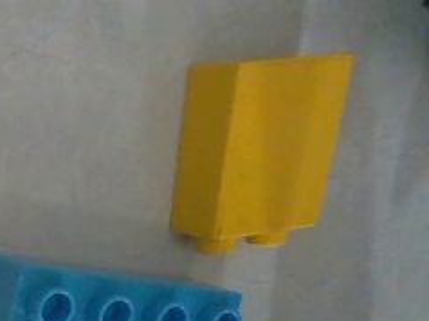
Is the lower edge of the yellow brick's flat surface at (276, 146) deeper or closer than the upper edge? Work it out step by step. Normal (right, down, forward): [0.65, 0.12, -0.75]
Result: Deeper.
